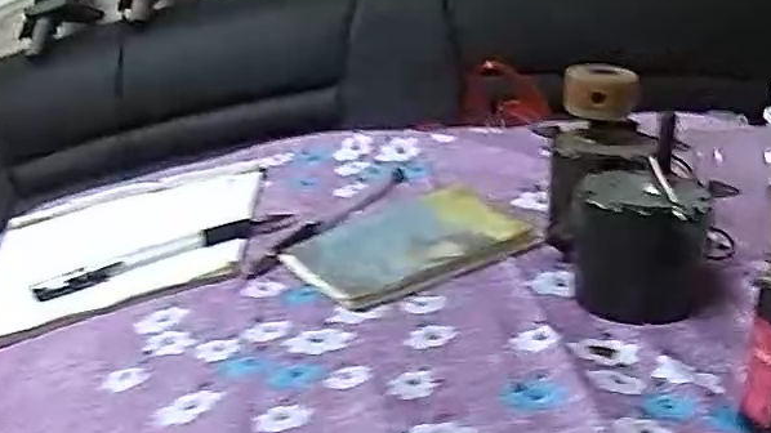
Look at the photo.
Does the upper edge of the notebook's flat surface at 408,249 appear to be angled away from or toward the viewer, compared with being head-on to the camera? Away from the viewer.
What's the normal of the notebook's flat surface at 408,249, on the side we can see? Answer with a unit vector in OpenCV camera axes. [-0.12, -0.90, -0.42]
